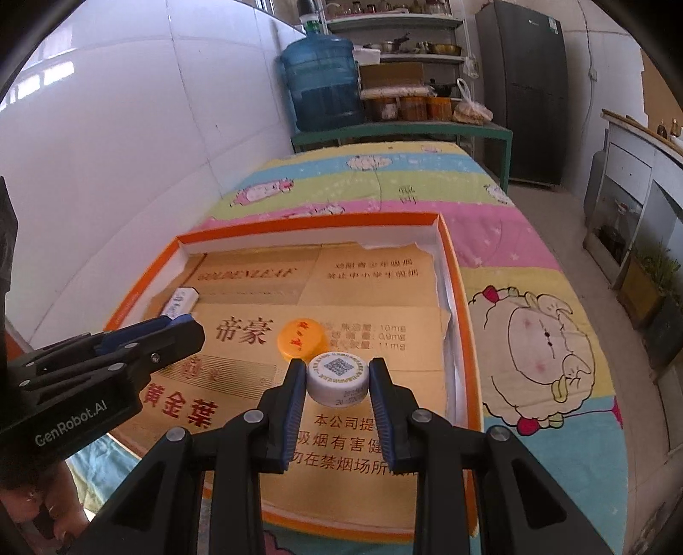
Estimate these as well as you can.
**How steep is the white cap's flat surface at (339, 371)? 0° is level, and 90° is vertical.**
19 degrees

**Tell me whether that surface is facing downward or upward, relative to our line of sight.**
Upward

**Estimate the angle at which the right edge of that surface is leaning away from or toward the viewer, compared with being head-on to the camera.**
0 degrees

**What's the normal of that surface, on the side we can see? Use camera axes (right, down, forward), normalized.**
[0.00, -0.92, -0.40]

